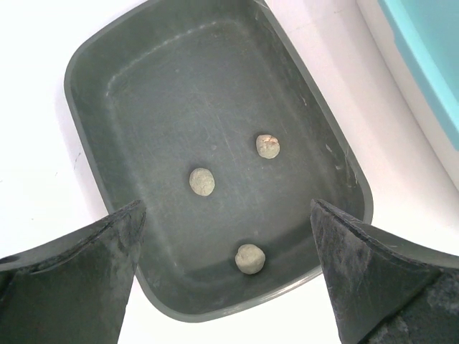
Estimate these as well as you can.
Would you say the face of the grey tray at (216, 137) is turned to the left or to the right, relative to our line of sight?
To the left
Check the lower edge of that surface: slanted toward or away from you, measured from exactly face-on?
Toward me
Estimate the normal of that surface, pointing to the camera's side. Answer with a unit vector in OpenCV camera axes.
x=-0.14, y=-0.11, z=-0.98
